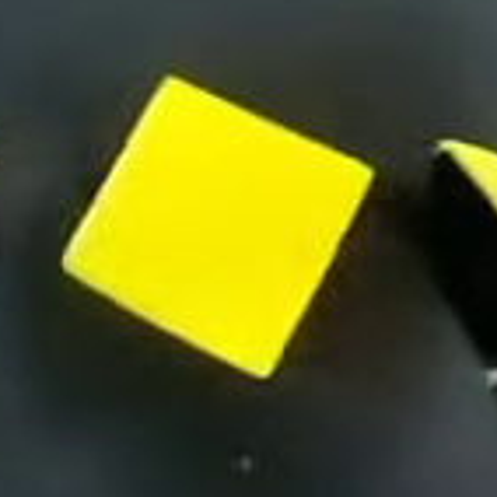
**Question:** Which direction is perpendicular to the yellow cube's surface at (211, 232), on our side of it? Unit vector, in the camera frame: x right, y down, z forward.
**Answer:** [-0.02, -0.01, -1.00]

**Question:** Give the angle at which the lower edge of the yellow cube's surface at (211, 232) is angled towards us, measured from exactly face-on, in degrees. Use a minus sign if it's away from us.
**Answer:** 2

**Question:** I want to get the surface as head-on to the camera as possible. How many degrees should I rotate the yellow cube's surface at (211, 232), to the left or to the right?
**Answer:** turn it 4 degrees right

